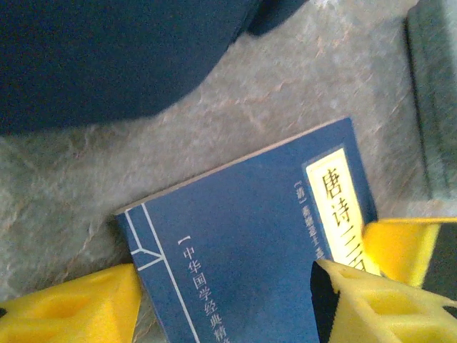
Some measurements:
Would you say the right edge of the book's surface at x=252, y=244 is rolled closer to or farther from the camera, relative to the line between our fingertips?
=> Farther
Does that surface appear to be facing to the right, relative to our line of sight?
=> Yep
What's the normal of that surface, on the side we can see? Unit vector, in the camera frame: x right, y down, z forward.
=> (0.55, -0.07, -0.83)
